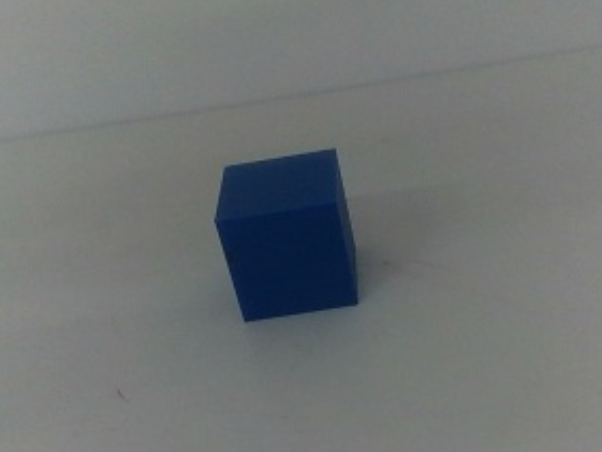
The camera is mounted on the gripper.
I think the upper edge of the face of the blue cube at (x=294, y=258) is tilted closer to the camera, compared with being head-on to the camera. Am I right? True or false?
true

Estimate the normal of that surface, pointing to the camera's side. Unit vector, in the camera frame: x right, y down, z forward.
[0.01, 0.54, -0.84]

